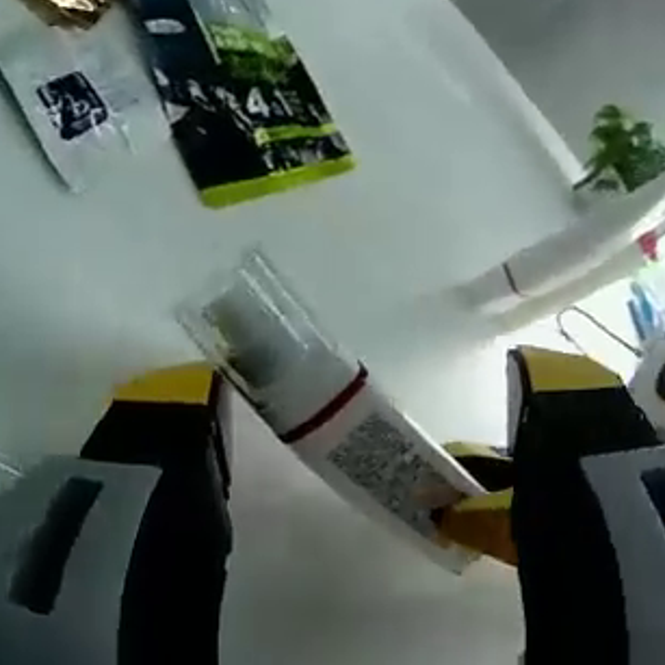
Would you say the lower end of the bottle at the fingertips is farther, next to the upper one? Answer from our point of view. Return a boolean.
true
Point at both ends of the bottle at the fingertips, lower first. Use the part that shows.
(484,550) and (216,278)
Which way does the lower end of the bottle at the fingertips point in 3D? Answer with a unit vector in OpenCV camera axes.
x=0.62, y=0.75, z=0.22
